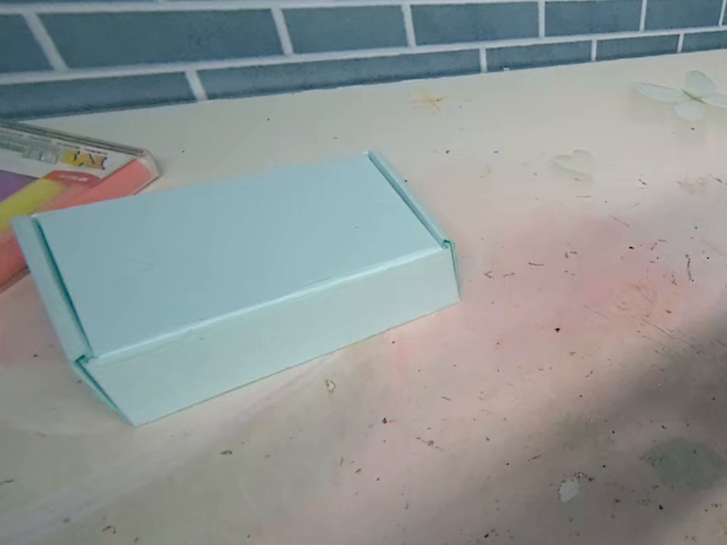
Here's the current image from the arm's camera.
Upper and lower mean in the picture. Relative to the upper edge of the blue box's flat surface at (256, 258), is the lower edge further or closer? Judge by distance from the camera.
closer
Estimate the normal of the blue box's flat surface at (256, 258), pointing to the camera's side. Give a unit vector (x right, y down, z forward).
(-0.17, -0.73, -0.66)
